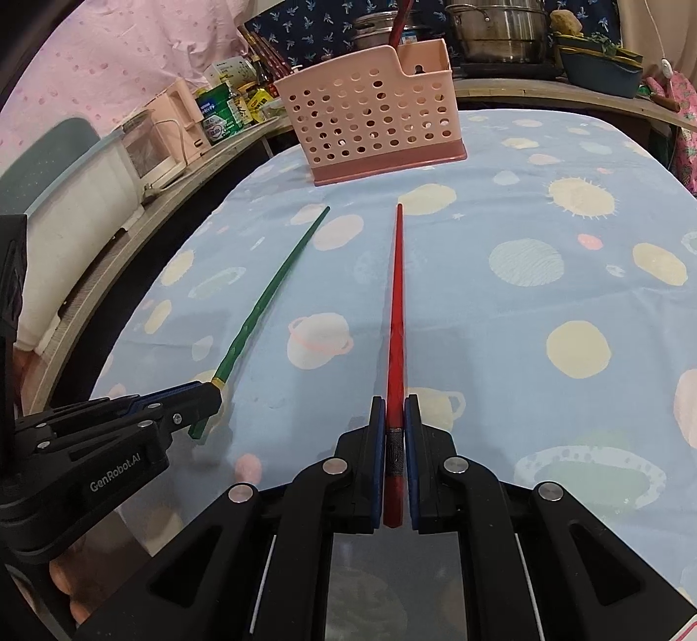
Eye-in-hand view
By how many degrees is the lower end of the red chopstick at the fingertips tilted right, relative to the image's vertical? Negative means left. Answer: -1
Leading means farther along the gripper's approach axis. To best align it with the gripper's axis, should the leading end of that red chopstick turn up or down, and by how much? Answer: turn it down by 30 degrees
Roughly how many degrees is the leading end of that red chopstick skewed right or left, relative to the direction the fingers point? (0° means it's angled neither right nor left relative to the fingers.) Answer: right by 1 degree
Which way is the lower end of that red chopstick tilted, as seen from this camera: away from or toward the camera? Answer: toward the camera
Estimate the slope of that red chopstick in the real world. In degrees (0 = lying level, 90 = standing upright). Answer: 8 degrees
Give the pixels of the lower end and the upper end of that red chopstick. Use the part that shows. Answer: (393, 527) and (399, 203)
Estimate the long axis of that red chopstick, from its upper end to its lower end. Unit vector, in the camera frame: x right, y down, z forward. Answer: x=-0.13, y=0.67, z=-0.73
